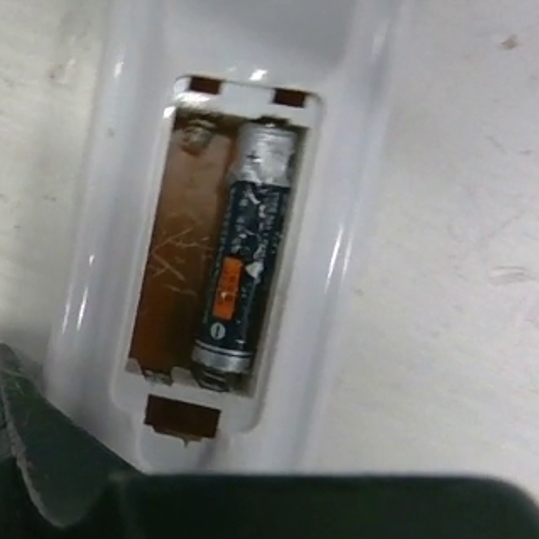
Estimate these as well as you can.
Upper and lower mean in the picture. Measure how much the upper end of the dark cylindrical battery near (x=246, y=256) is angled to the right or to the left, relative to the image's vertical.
12 degrees to the right
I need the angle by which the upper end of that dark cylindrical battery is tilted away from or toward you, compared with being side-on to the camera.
12 degrees toward me
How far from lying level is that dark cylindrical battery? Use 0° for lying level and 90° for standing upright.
9 degrees
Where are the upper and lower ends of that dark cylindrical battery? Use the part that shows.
(x=273, y=120) and (x=218, y=388)
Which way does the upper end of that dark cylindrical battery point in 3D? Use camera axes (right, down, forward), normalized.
x=0.19, y=-0.96, z=-0.22
